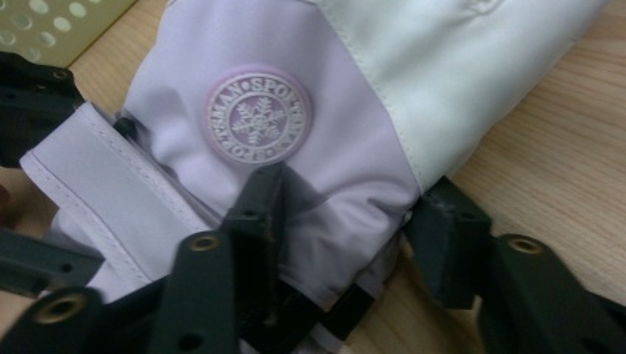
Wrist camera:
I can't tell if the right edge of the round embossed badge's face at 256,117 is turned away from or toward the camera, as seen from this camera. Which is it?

toward

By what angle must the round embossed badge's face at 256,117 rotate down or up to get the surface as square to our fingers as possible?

turn it 3° down

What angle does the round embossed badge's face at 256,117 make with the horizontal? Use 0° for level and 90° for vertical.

40°

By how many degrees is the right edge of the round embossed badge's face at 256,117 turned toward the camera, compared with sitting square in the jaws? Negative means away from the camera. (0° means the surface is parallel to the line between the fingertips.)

8

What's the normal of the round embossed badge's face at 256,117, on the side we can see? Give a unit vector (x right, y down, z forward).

(-0.14, 0.26, -0.96)

